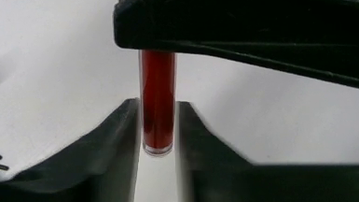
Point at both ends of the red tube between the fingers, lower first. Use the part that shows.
157,155 and 159,51
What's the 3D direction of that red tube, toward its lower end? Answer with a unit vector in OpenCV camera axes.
[-0.05, 0.74, 0.67]
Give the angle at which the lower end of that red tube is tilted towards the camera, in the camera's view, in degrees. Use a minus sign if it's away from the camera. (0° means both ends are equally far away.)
-44
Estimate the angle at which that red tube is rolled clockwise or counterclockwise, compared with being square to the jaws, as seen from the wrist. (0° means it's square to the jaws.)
clockwise by 2 deg
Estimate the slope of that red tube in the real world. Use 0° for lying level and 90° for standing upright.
58 deg
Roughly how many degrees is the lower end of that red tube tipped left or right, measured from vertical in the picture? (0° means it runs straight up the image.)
left by 1 deg
